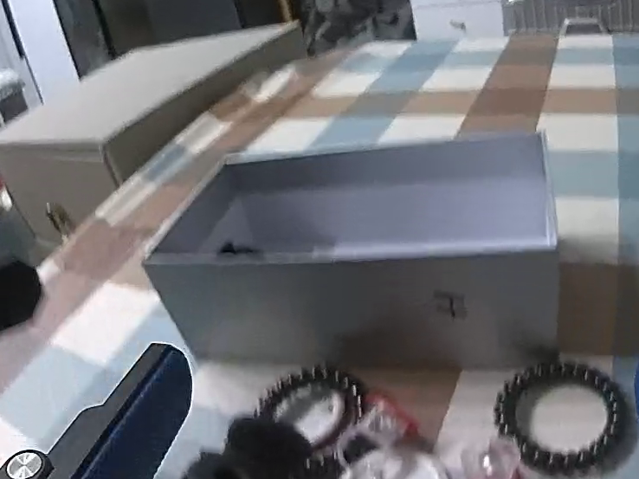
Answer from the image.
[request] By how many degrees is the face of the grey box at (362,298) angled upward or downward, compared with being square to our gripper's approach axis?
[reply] downward by 16°
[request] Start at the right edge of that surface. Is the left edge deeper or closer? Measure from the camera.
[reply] deeper
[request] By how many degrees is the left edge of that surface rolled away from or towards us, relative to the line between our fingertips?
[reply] away from us by 8°
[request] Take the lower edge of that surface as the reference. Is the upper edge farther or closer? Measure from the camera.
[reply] closer
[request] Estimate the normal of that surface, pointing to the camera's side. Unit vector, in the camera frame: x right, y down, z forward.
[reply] [-0.28, 0.58, -0.77]
